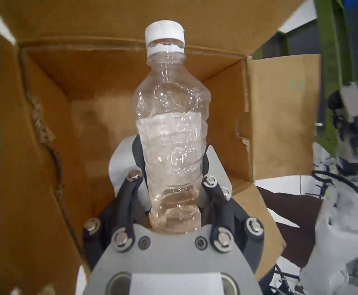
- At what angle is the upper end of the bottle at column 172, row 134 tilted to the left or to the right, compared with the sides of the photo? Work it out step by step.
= Ends: upper column 164, row 20; lower column 179, row 233
Result: 4 degrees left
